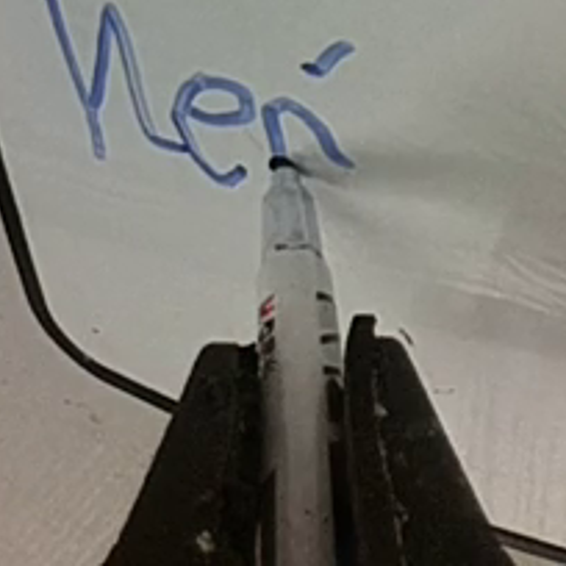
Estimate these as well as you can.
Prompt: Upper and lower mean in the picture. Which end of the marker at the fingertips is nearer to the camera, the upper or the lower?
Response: Lower.

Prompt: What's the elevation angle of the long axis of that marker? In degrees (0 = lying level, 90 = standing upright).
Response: 41 degrees.

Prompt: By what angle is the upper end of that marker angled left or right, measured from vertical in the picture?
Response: 2 degrees left.

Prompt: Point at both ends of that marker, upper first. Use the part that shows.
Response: (x=291, y=161) and (x=303, y=565)

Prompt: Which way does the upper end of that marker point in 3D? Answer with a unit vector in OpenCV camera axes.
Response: (0.00, -0.51, 0.86)

